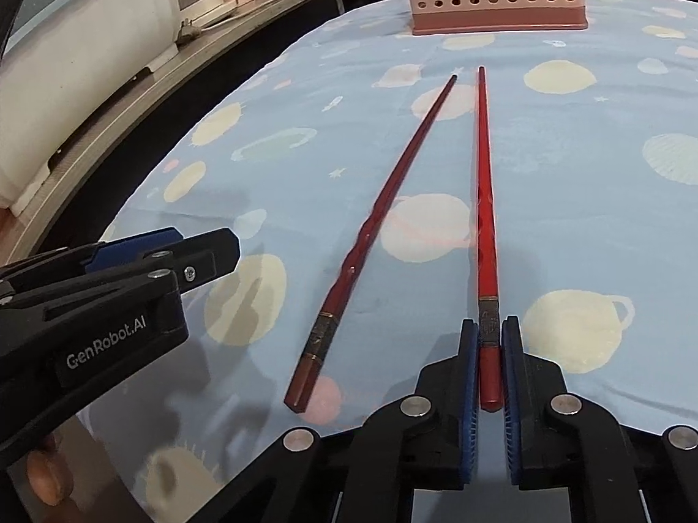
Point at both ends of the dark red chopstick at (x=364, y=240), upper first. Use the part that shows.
(x=455, y=76) and (x=291, y=411)
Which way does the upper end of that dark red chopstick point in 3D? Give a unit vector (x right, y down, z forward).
[0.39, -0.79, 0.48]
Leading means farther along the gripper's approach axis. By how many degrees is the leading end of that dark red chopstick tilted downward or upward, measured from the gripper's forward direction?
35 degrees upward
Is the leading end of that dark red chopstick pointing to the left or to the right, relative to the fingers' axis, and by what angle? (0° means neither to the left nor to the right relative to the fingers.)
13 degrees to the right
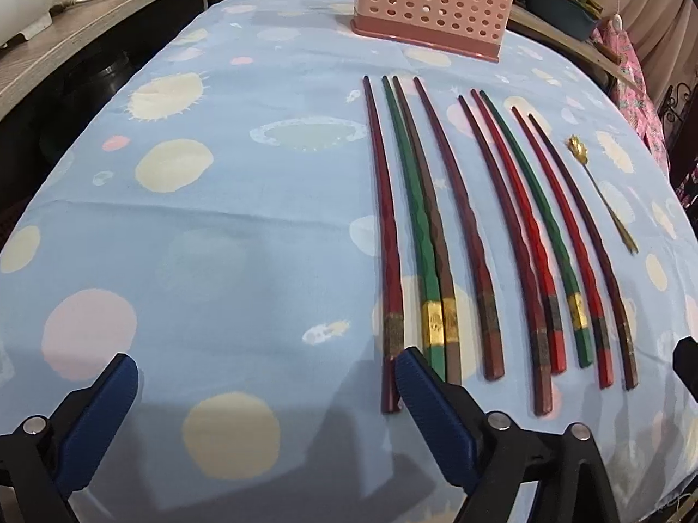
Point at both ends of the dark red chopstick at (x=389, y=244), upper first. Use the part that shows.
(x=366, y=76) and (x=390, y=413)
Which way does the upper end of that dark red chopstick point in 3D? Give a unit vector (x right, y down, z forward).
[0.02, -0.85, 0.53]
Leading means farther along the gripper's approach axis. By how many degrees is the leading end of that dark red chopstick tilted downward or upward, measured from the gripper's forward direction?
43 degrees upward
